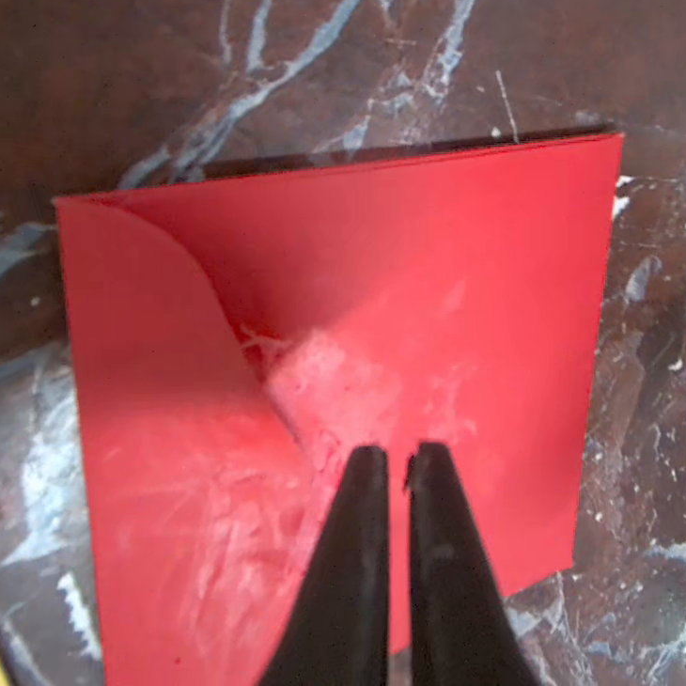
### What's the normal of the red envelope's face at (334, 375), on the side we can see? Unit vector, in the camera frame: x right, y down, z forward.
x=0.35, y=0.50, z=-0.79

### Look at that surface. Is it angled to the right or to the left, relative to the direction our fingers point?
right

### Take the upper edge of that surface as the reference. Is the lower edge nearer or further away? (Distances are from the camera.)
further away

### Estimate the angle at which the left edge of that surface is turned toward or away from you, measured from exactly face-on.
24 deg toward

